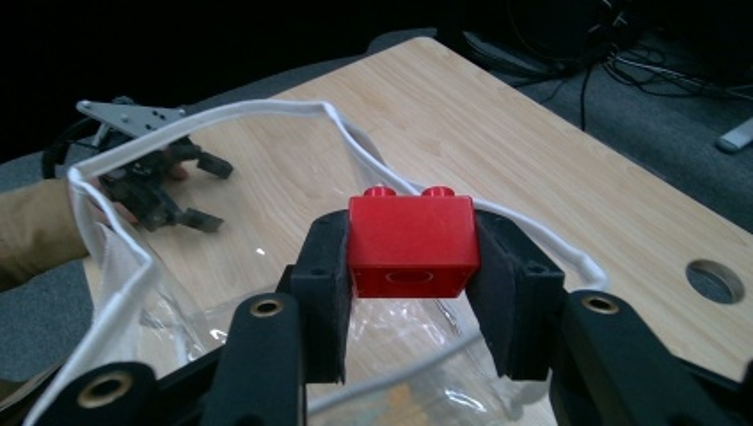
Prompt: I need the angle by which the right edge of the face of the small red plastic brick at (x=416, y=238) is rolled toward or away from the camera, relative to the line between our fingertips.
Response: Toward the camera by 2°

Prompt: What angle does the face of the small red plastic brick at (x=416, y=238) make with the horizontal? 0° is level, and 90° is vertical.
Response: 9°

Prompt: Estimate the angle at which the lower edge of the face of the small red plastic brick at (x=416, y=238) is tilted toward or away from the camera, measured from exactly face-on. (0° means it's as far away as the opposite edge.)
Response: Toward the camera by 25°

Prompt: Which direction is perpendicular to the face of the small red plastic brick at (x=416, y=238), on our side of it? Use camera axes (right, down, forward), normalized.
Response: (-0.02, -0.48, -0.88)

